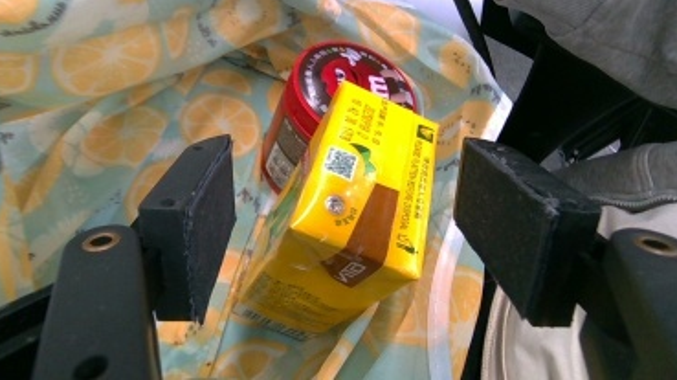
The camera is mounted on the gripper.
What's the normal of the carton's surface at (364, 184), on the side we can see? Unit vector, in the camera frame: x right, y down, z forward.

[0.33, -0.45, -0.83]

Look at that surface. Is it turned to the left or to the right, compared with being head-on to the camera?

to the right

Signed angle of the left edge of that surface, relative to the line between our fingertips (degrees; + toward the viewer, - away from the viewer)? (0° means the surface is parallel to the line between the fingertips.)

15

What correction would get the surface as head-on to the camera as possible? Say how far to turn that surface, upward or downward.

turn it 30 deg downward

